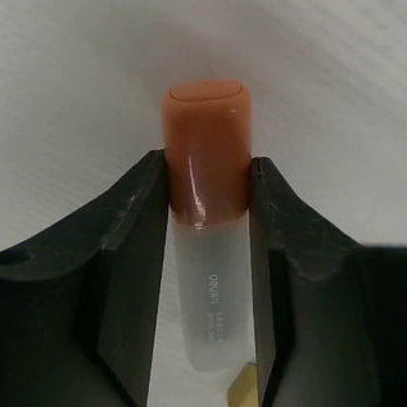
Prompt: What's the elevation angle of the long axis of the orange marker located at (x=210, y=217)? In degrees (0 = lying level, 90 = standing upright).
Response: 1°

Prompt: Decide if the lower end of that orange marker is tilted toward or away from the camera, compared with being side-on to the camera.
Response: away

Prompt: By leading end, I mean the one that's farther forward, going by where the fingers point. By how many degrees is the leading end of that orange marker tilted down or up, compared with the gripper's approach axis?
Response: up by 67°

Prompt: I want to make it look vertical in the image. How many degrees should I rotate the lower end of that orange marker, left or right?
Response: turn it left by 2°

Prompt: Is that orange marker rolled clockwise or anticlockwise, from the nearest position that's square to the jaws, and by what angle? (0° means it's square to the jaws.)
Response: anticlockwise by 1°

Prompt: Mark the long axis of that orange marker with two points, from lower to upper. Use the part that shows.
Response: (x=217, y=369) and (x=204, y=80)

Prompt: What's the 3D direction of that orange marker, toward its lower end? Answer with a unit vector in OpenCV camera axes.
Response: (0.04, 0.79, 0.62)

